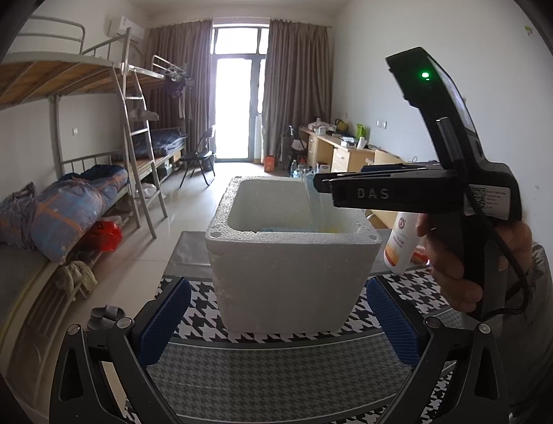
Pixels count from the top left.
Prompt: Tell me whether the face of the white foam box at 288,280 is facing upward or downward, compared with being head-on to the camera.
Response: down

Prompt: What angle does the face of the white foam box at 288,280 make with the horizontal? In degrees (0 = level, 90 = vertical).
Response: 89 deg

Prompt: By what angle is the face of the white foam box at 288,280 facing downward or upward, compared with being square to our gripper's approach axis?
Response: 14 deg down

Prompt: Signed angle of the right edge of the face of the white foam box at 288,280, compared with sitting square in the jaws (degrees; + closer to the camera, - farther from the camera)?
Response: -2

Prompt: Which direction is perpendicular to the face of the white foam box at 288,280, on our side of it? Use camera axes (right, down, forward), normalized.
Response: [0.04, 0.48, -0.88]

